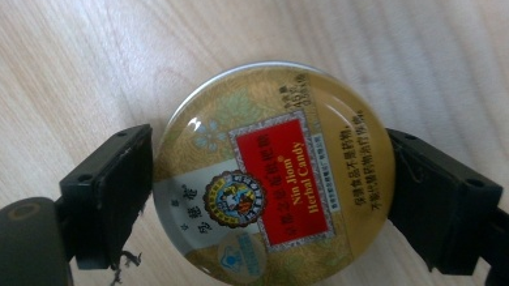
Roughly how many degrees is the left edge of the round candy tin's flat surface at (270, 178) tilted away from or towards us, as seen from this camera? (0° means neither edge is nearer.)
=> 6 degrees towards us
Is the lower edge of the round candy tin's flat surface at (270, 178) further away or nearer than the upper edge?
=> further away
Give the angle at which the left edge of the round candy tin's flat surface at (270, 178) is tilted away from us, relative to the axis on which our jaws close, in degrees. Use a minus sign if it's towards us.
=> 2
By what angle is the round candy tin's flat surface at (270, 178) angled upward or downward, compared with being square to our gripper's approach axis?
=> 4 degrees upward
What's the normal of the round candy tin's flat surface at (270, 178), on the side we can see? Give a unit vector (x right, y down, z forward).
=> (0.05, 0.29, -0.96)
